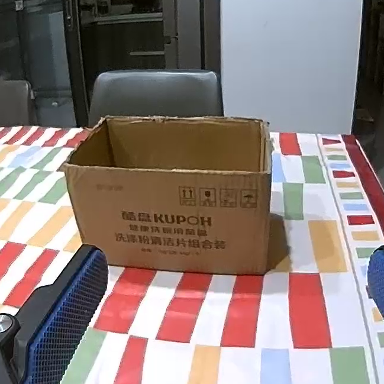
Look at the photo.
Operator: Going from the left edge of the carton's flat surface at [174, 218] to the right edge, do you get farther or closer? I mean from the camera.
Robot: Closer
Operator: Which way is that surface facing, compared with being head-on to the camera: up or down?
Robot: Down
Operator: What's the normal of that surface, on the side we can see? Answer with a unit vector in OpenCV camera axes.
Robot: (-0.16, 0.56, -0.81)
